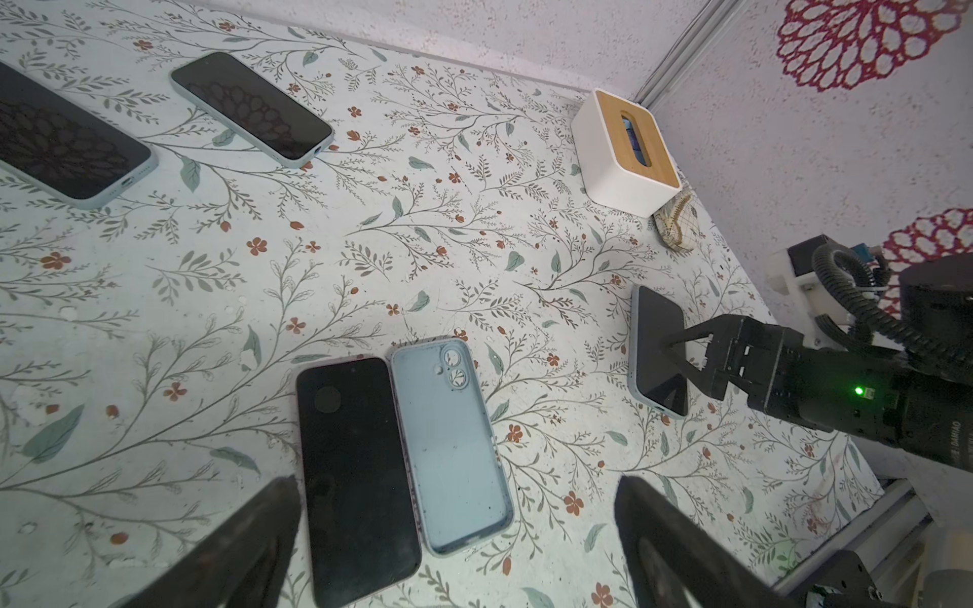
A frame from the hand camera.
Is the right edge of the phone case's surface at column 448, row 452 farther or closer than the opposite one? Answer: Farther.
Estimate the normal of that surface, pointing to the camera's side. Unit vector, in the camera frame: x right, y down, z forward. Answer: [0.37, -0.44, -0.82]
